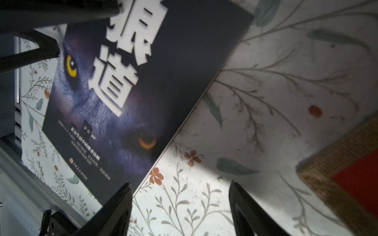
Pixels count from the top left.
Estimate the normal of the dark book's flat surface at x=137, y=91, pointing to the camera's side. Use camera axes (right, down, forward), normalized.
(-0.30, 0.20, -0.93)
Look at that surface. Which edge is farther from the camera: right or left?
left
